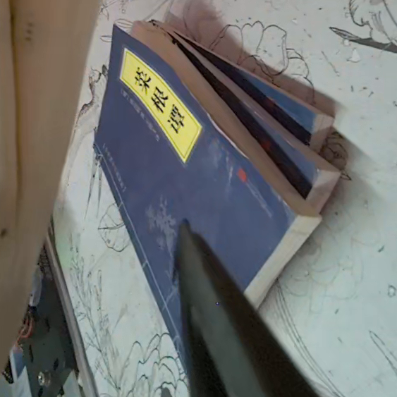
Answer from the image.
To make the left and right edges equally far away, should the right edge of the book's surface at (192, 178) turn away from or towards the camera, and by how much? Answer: Turn it 51° away from the camera
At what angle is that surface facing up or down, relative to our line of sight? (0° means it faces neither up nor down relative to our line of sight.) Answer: 8° down
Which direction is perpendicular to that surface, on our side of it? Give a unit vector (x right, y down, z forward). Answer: (-0.77, 0.11, -0.63)
